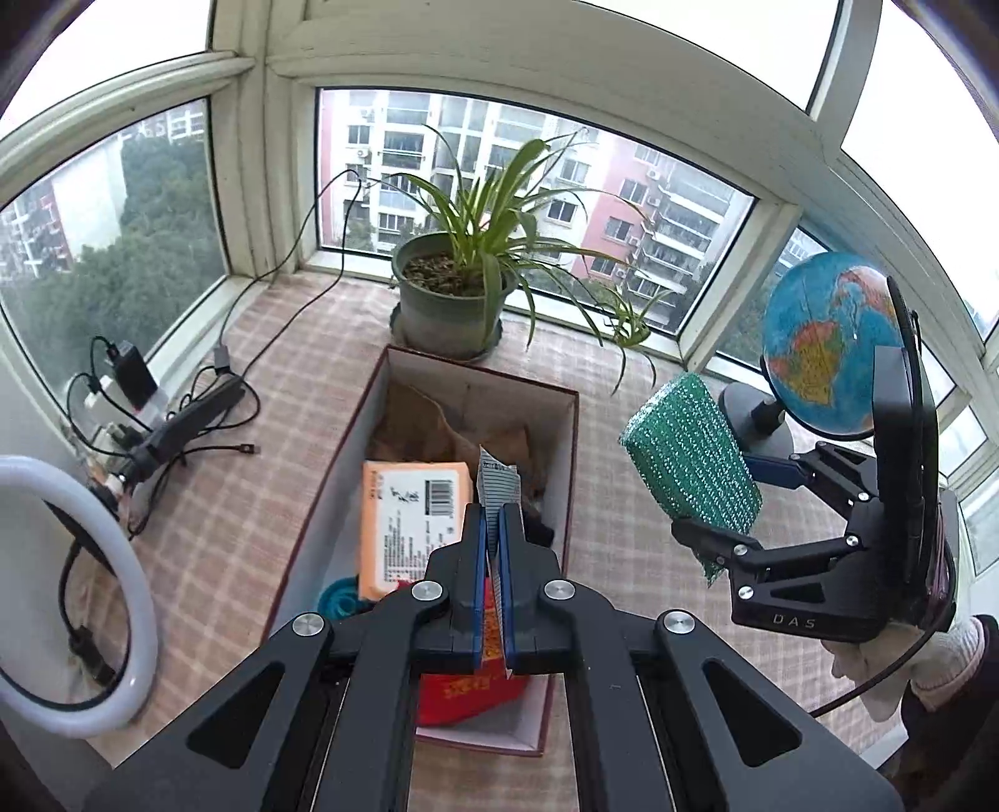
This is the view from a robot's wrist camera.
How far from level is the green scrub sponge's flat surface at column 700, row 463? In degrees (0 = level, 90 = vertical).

21°

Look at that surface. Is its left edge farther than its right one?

no

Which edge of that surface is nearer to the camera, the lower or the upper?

lower

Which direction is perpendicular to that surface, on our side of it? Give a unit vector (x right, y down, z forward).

(0.36, -0.31, -0.88)

